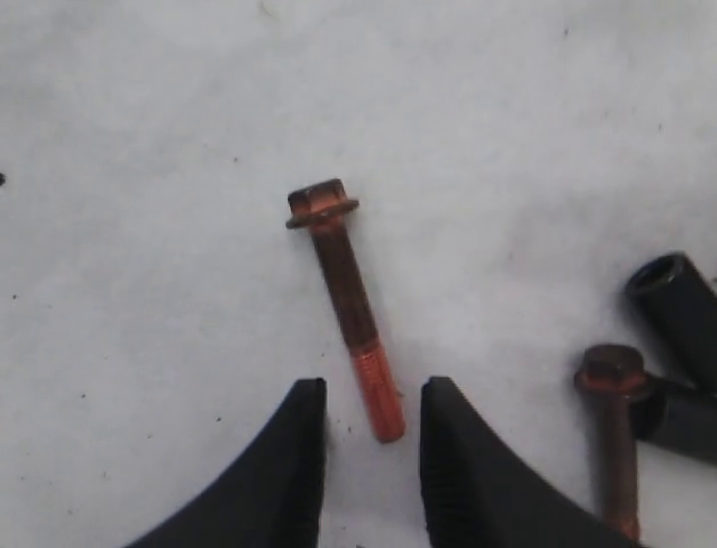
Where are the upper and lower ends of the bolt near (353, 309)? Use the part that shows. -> (313, 184) and (394, 441)
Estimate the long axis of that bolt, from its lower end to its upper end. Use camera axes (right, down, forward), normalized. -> [-0.29, -0.93, -0.22]
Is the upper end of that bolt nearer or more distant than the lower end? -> nearer
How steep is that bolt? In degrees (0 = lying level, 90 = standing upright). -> 3 degrees
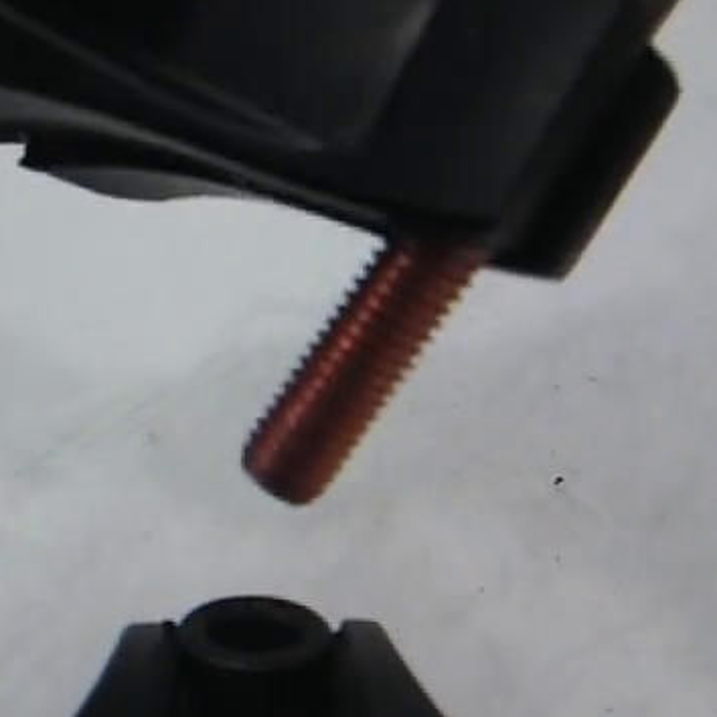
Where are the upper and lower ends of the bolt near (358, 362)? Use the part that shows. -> (449, 226) and (271, 494)
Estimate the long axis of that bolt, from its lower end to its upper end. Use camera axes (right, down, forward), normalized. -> [0.55, -0.83, -0.13]
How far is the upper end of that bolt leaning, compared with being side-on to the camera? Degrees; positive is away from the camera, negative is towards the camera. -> -8
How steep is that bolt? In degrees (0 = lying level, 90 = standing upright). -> 30 degrees
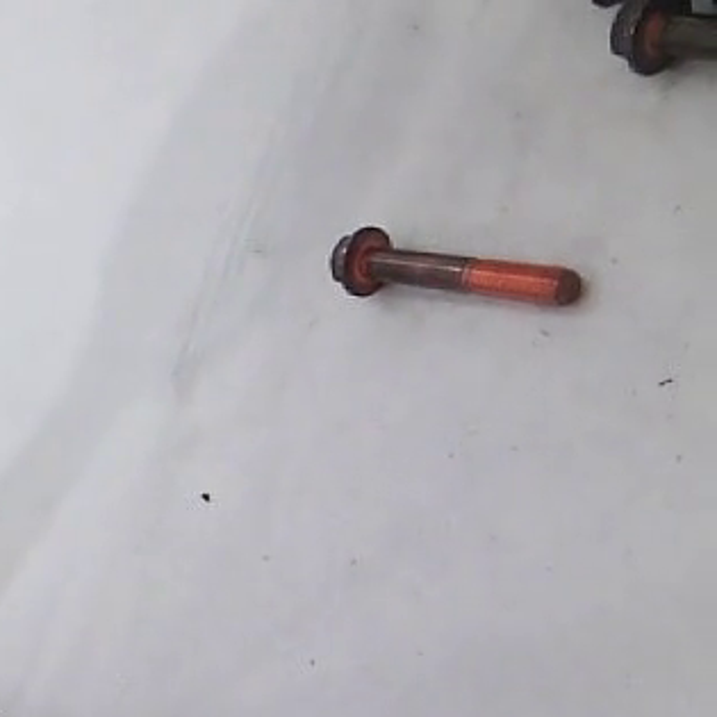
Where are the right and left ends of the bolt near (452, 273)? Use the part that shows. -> (581, 290) and (331, 259)
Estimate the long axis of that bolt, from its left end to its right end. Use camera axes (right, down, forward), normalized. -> [0.71, 0.18, -0.68]
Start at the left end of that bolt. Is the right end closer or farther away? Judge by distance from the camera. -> closer
